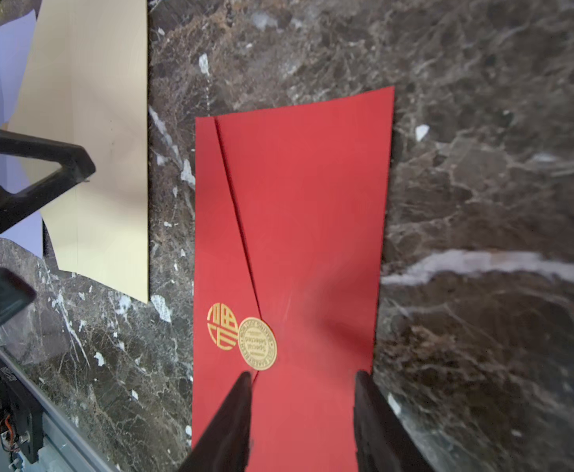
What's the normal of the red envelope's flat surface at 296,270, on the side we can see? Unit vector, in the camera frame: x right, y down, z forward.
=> [-0.53, 0.07, -0.85]
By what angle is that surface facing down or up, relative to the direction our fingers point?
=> 22° up
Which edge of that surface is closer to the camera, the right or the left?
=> The right edge
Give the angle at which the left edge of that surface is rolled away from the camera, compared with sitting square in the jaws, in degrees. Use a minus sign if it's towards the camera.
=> 29
